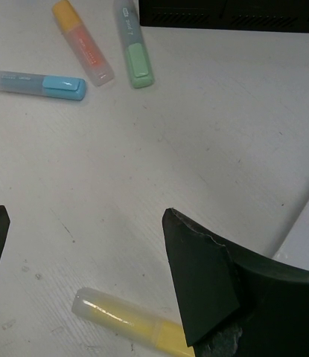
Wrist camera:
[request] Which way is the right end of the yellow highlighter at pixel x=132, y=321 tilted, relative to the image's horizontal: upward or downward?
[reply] Down.
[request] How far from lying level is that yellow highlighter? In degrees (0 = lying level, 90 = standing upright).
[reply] 8 degrees.
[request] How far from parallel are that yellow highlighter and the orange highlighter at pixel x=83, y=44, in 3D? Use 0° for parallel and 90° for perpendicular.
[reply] 46 degrees.
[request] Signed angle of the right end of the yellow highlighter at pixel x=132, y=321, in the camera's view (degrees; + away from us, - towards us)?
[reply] -8
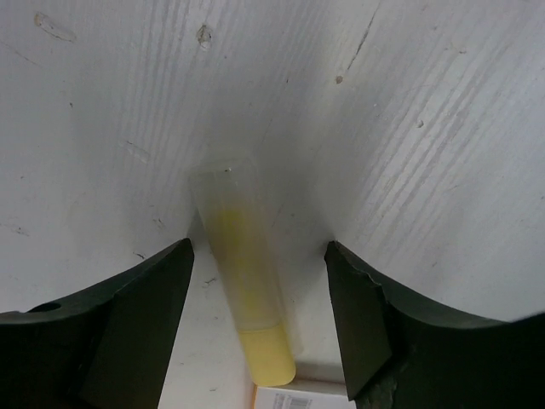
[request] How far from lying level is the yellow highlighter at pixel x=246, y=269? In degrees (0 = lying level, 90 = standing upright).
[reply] 9 degrees.
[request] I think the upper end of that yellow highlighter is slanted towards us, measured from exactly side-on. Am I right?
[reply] Yes.
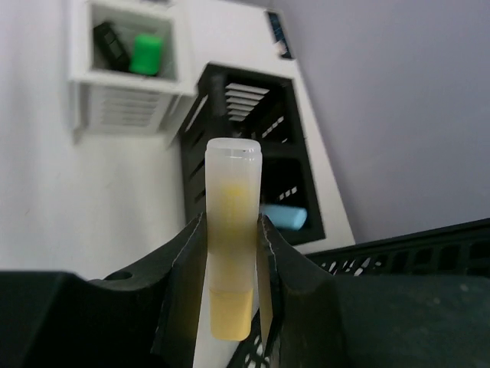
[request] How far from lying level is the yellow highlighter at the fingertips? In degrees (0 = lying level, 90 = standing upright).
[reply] 33 degrees.
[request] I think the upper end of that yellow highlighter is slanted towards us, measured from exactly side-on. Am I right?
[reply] Yes.
